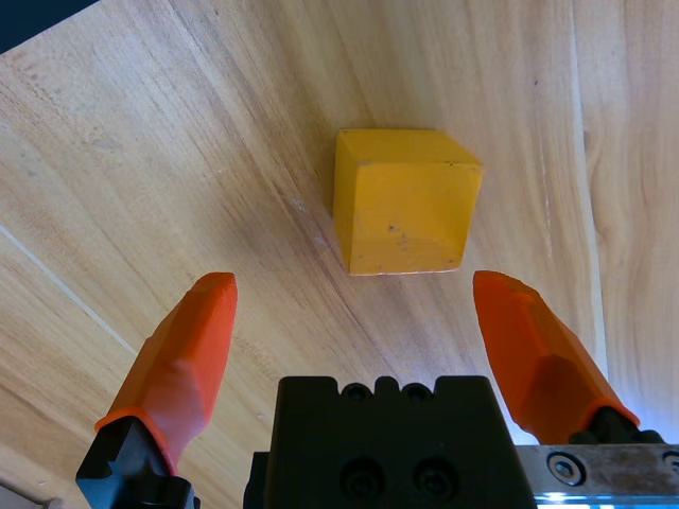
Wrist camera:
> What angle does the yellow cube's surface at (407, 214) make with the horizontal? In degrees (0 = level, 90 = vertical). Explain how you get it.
Normal (right, down, forward): [0.17, 0.50, -0.85]
Up: [0.16, 0.51, -0.85]
Result: 0°.
